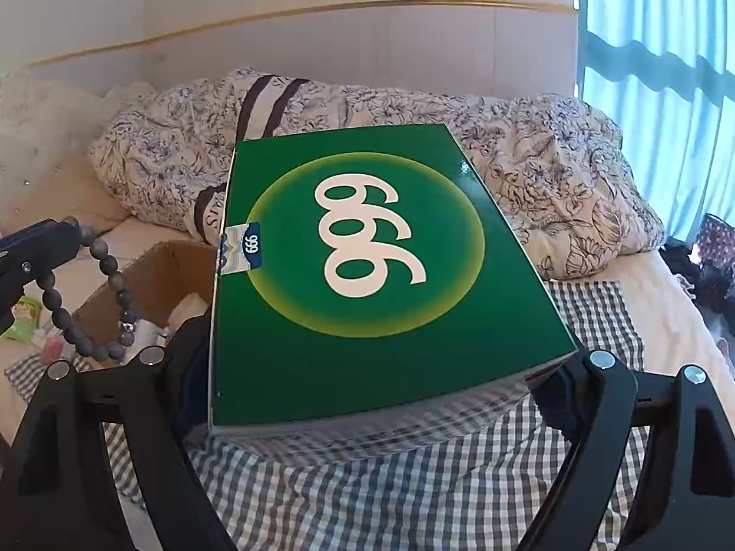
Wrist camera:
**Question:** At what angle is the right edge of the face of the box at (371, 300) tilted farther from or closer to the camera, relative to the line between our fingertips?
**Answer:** 0°

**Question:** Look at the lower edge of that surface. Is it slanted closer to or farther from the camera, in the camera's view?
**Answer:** closer to the camera

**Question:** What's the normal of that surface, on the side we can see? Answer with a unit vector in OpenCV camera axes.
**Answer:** [-0.01, -0.53, -0.85]

